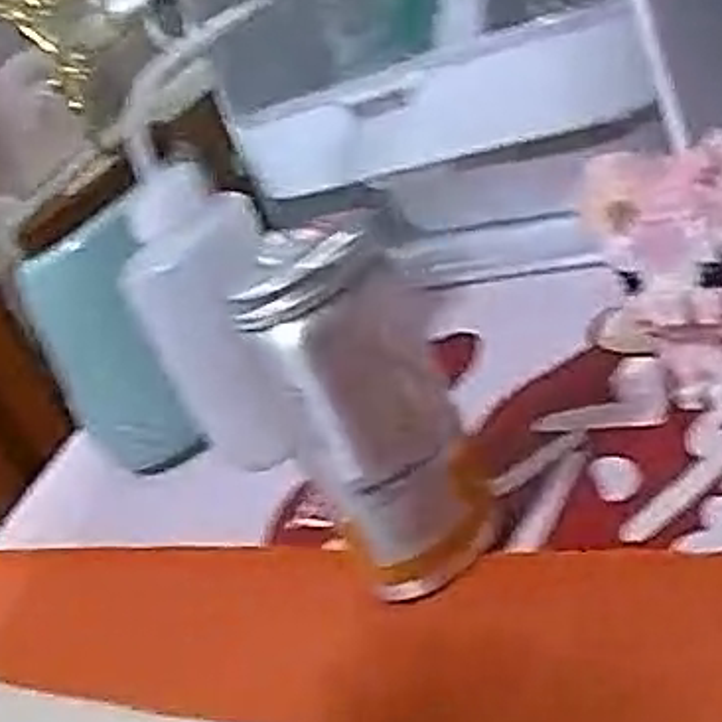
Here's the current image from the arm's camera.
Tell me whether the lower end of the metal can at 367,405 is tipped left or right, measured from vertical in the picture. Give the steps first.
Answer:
Ends: lower 447,582; upper 298,225
Result: right
